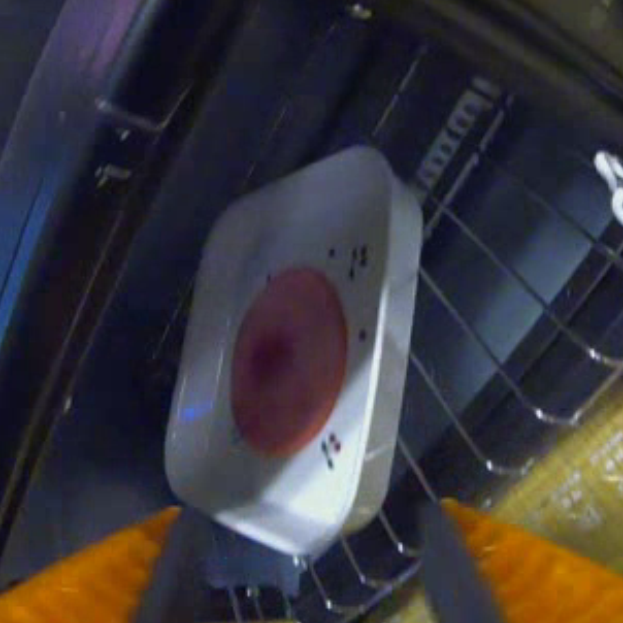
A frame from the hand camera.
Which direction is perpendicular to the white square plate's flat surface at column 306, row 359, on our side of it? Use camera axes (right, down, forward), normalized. [-0.80, -0.23, -0.56]
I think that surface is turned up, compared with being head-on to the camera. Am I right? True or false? true
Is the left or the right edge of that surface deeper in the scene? left
